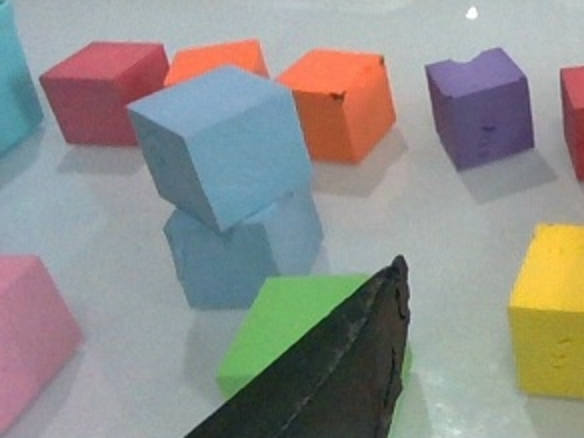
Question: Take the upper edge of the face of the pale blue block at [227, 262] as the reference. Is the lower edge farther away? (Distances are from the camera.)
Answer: yes

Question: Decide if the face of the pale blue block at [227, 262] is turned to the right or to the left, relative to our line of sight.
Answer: left

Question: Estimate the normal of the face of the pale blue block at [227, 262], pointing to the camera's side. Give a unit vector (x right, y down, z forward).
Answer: (-0.26, 0.61, -0.75)

